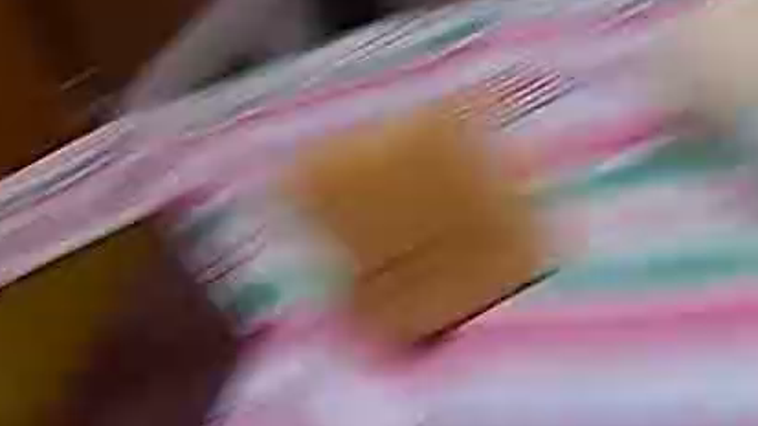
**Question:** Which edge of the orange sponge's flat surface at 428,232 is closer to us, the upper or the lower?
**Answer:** upper

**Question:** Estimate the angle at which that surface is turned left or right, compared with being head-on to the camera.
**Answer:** left by 15 degrees

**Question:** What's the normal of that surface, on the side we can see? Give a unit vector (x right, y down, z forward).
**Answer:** x=-0.28, y=0.40, z=-0.87

